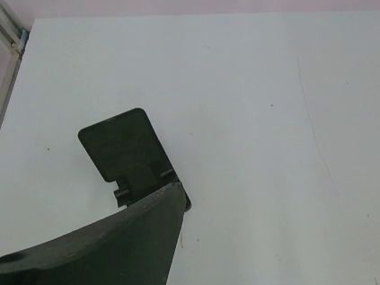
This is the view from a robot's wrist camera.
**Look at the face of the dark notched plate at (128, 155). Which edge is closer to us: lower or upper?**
Upper.

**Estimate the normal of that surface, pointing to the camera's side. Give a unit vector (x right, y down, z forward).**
(0.23, 0.43, -0.87)

